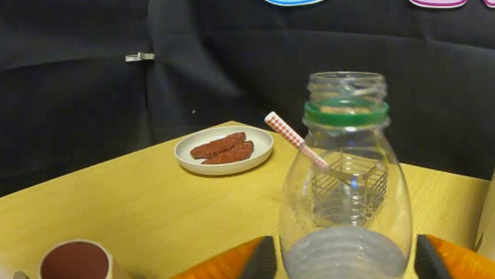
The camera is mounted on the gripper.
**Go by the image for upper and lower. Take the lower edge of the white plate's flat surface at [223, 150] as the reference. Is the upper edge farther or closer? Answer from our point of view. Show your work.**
Normal (right, down, forward): x=-0.18, y=-0.91, z=-0.38
Result: Farther.

